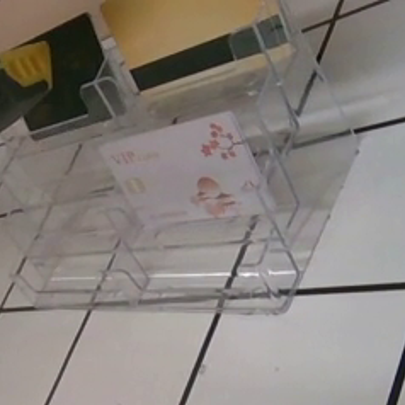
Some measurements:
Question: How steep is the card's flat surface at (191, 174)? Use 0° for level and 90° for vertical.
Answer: 78°.

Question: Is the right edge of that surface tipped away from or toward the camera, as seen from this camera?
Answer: Toward.

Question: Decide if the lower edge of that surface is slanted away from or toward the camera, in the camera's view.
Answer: Away.

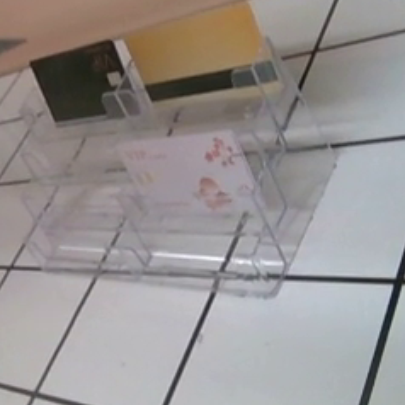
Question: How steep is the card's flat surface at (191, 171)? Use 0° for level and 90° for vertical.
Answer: 77°.

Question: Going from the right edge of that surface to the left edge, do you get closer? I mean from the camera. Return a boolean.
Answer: False

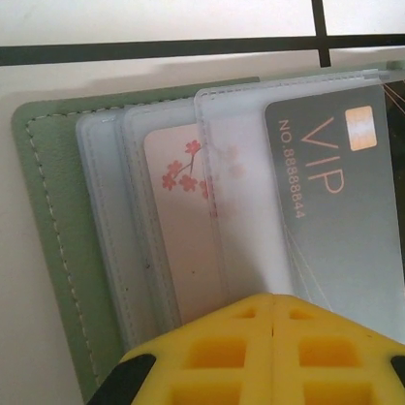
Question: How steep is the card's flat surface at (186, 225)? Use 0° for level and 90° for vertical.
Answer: 6°.

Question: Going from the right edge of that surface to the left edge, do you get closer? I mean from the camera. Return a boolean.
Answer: True

